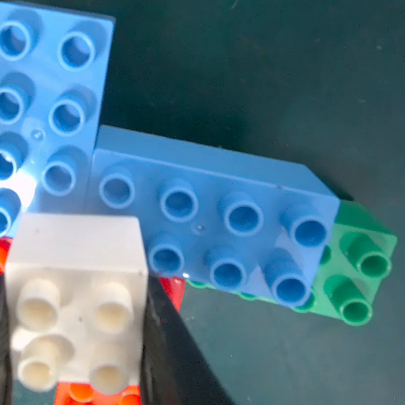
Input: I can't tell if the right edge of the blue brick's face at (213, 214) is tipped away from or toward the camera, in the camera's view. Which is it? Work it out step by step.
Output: Normal (right, down, forward): (0.28, 0.39, -0.88)
Result: away
